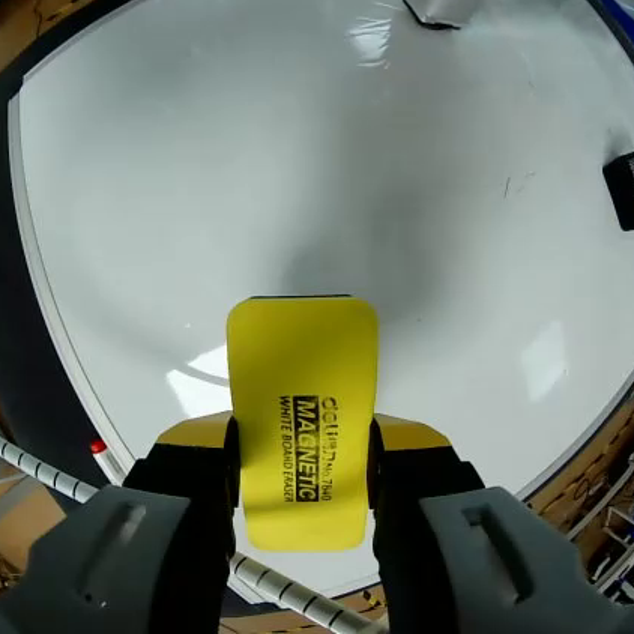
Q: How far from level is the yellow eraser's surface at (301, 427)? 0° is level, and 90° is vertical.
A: 5 deg.
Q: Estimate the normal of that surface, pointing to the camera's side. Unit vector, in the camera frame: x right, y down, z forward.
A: [0.04, 0.03, -1.00]
